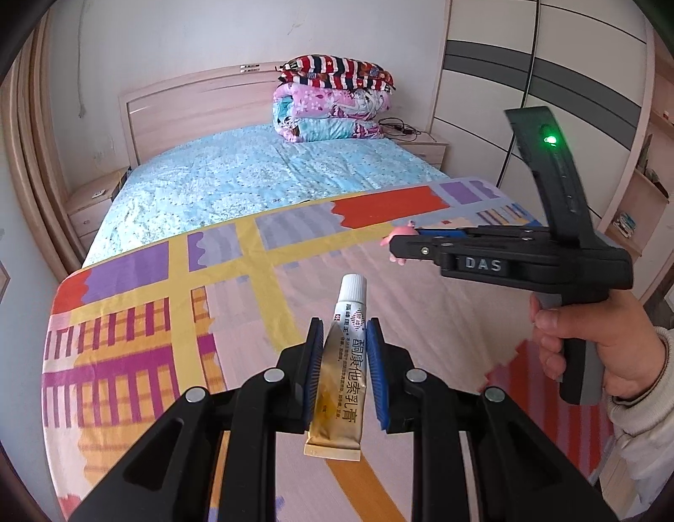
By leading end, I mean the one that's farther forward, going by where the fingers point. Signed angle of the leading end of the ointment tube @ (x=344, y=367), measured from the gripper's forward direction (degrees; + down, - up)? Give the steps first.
Ends: upper (x=357, y=274); lower (x=330, y=459)
Axis, lower to upper (right, down, forward): (0.15, -0.68, 0.72)
Fingers: (0.01, -0.26, 0.97)
Result: -28
